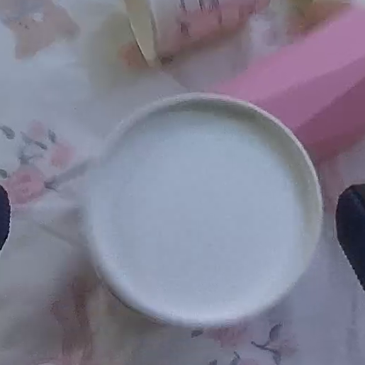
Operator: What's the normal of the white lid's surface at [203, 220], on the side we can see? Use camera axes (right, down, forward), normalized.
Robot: [0.11, -0.22, -0.97]
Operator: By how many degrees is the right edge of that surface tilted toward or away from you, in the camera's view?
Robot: away by 9 degrees
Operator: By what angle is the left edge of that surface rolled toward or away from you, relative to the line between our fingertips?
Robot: toward by 4 degrees
